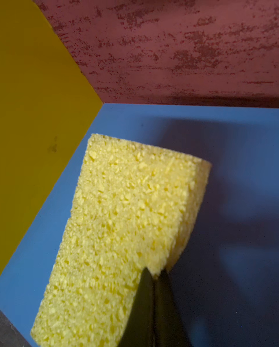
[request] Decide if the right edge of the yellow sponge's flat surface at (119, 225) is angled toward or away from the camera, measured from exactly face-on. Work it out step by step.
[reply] Normal (right, down, forward): (-0.61, -0.04, -0.79)
Result: toward
